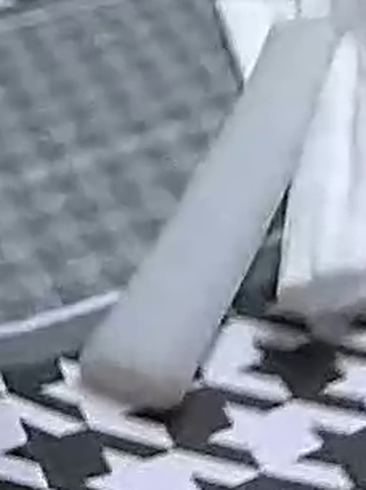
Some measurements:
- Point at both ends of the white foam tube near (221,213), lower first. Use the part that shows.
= (120,404) and (316,18)
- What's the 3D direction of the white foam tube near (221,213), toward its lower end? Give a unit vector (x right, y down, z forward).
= [-0.39, 0.74, -0.55]
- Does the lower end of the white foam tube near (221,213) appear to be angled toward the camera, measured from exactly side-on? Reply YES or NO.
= YES
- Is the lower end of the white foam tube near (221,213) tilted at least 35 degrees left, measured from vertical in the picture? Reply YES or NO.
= NO
